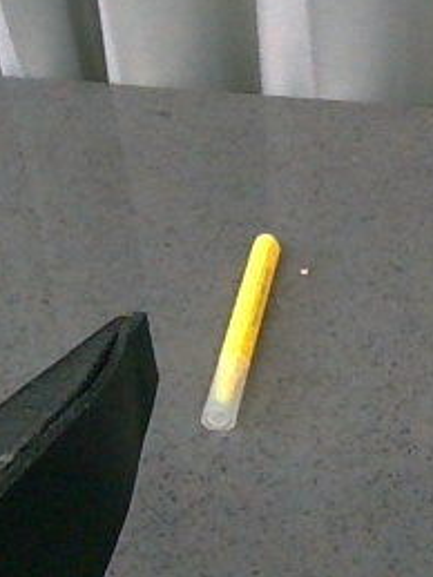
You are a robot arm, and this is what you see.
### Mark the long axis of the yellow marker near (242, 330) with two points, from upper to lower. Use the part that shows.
(268, 235) and (215, 430)

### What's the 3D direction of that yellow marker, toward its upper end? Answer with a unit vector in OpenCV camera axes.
(0.21, -0.70, 0.68)

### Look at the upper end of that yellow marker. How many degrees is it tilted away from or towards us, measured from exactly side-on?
away from us by 42°

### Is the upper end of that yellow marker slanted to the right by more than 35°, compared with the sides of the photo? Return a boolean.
false

